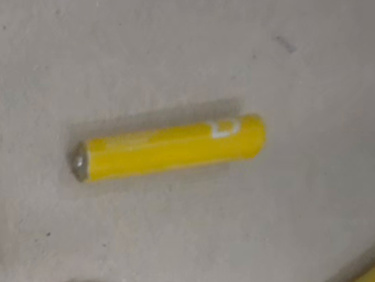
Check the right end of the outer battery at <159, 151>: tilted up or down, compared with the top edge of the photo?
up

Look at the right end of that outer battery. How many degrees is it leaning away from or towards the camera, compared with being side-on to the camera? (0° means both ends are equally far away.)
28° away

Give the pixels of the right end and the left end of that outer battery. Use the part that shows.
<265, 134> and <71, 164>

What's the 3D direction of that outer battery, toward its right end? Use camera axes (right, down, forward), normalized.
[0.87, -0.05, 0.49]

